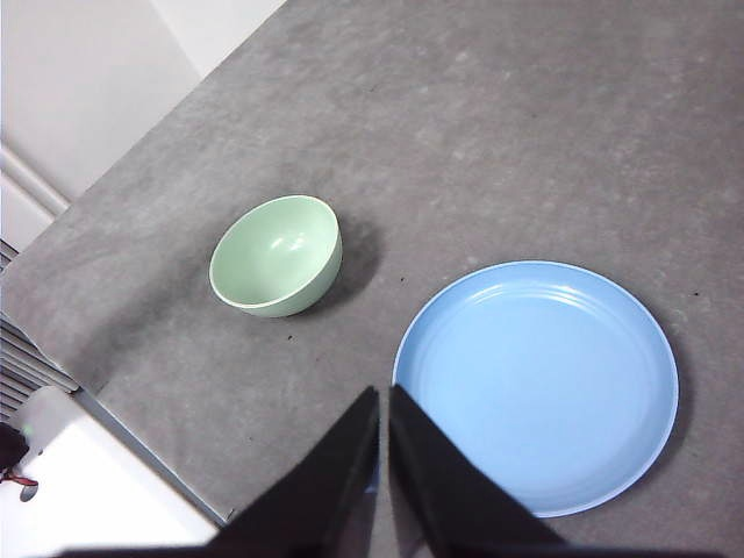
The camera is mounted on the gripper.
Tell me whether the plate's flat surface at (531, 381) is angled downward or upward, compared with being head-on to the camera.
upward
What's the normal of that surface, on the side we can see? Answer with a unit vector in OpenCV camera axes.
[-0.28, -0.53, -0.80]
